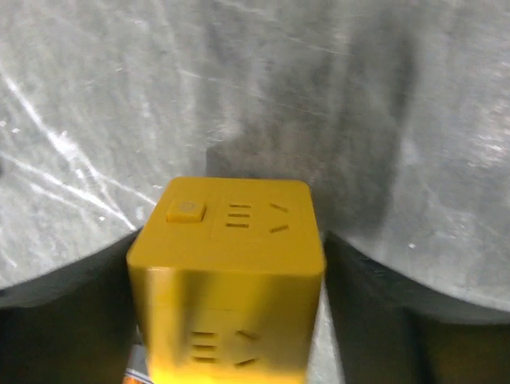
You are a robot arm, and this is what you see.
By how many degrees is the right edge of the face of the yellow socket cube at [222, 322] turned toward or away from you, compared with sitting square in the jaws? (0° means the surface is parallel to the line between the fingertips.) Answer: Toward me by 3 degrees
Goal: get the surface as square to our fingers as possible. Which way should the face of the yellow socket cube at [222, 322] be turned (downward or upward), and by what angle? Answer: Turn it downward by 25 degrees
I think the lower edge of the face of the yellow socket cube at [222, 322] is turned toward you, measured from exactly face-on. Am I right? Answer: No
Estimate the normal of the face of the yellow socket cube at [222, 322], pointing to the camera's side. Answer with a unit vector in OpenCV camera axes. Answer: [-0.06, 0.43, -0.90]
